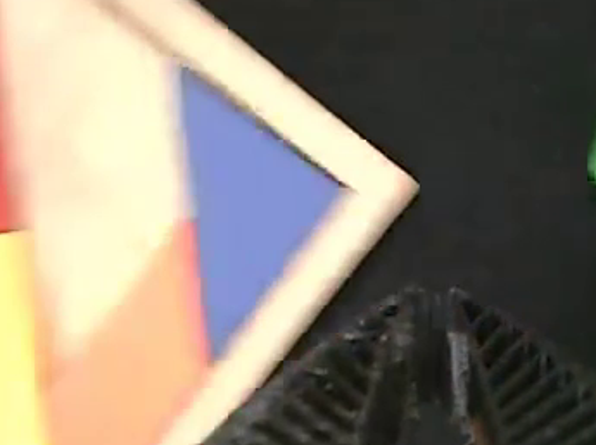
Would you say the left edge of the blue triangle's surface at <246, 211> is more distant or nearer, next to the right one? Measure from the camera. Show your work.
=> Normal (right, down, forward): [-0.10, -0.01, -0.99]
Result: more distant
